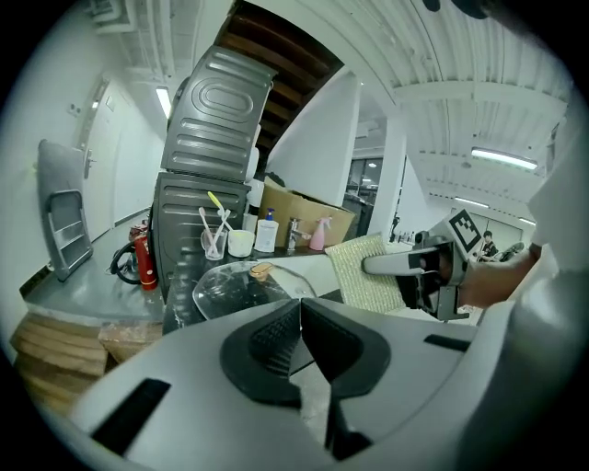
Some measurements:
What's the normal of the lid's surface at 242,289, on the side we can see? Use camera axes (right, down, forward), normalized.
(0.21, -0.96, -0.20)

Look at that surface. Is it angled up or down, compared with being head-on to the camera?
Up.

